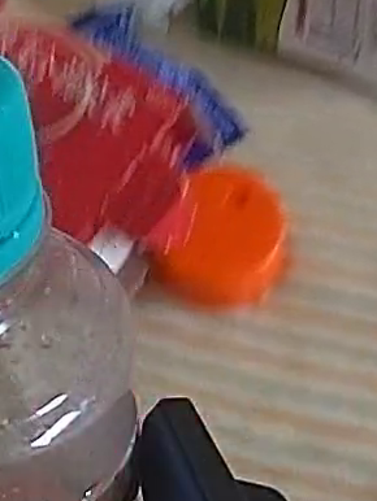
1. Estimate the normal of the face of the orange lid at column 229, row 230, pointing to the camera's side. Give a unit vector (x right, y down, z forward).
(-0.01, -0.44, -0.90)
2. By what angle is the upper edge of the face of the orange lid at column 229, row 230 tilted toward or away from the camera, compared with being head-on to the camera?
away by 27 degrees
